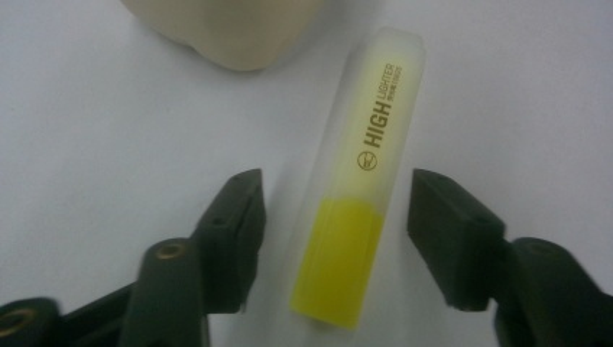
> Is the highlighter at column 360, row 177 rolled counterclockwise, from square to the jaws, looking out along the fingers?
no
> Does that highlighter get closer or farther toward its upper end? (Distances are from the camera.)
farther
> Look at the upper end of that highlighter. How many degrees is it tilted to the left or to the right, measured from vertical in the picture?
to the right by 13°
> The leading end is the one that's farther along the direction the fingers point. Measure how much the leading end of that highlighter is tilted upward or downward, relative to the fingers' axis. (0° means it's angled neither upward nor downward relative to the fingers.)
upward by 54°
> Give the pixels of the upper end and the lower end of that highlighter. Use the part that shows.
column 394, row 28 and column 325, row 322
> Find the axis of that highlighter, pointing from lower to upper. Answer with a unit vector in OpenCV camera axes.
[0.27, -0.91, 0.31]
